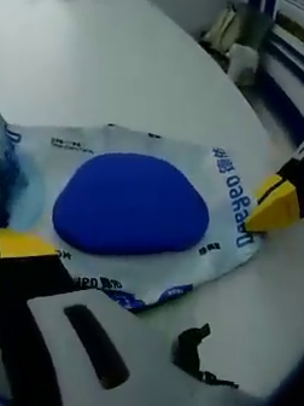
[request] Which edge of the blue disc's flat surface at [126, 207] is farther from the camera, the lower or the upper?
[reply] upper
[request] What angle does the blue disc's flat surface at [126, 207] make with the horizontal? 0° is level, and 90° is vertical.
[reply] 2°
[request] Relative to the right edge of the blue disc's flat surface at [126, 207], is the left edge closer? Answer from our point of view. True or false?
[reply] true
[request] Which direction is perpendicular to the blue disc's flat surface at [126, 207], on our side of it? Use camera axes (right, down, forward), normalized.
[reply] (0.43, -0.54, -0.72)
